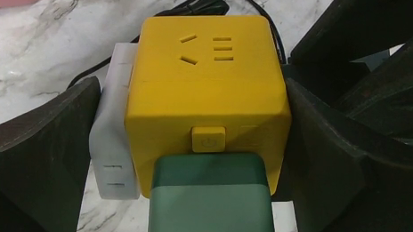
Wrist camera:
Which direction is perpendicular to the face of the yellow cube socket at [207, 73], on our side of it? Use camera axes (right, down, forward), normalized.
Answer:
[0.01, -0.63, -0.78]
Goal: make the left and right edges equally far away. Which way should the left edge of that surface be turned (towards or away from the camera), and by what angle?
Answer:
Turn it 1° away from the camera.
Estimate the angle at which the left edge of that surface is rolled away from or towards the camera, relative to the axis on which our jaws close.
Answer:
0°.
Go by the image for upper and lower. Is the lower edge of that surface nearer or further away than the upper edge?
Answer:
Nearer.
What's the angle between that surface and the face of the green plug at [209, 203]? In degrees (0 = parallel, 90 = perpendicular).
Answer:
4°.
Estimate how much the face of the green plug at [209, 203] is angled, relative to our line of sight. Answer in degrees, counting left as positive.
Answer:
0
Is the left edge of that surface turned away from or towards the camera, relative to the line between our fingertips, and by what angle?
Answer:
1° away.
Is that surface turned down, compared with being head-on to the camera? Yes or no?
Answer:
No.
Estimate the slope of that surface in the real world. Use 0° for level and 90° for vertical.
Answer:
49°.
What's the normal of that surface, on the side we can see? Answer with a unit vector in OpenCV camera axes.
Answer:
[-0.01, -0.58, -0.81]
